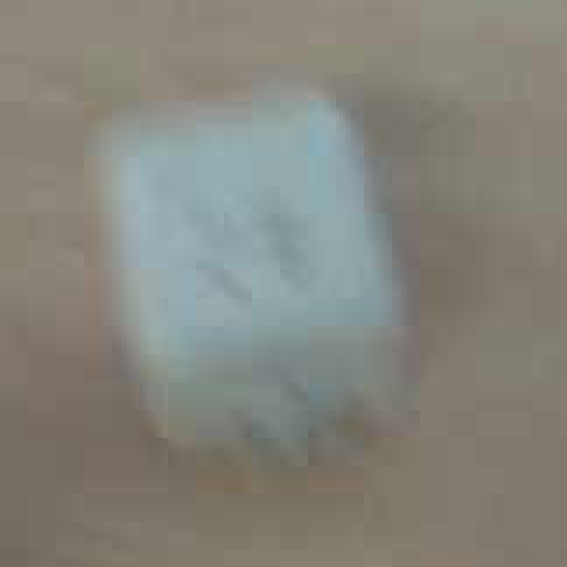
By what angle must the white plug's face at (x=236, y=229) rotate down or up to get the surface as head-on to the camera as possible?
turn it 31 degrees down

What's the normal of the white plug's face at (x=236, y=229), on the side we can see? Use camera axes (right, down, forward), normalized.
x=-0.03, y=-0.48, z=-0.88

